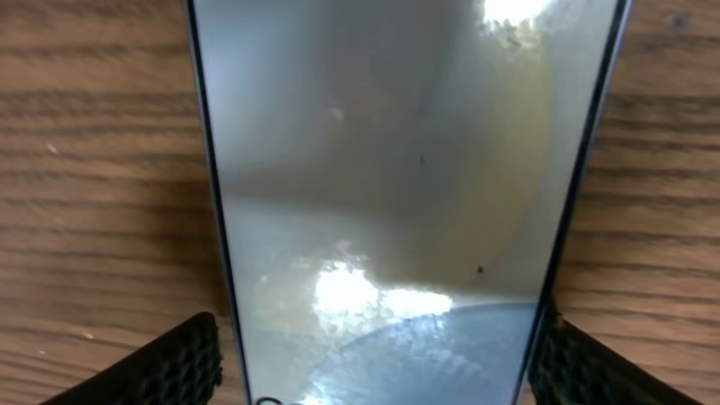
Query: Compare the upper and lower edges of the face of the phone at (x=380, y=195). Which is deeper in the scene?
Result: The lower edge
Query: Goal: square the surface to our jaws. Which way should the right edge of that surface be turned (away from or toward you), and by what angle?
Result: Turn it 4 degrees away from me
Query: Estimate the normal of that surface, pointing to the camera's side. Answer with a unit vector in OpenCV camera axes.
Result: x=-0.08, y=0.39, z=-0.92
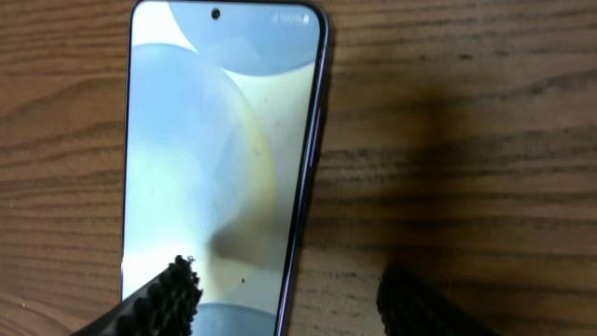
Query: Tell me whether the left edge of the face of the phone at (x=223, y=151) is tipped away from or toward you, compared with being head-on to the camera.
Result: Away from me
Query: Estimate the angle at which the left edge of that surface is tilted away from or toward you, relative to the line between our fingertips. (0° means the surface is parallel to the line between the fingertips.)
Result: 20 degrees away from me
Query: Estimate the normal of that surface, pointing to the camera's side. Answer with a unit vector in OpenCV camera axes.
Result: x=-0.34, y=0.15, z=-0.93
